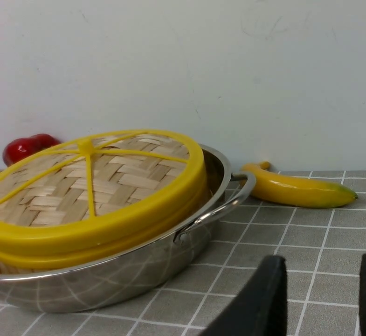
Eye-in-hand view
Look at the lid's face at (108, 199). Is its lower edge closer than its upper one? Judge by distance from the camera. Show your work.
Normal (right, down, forward): x=-0.13, y=-0.79, z=-0.60
Result: yes
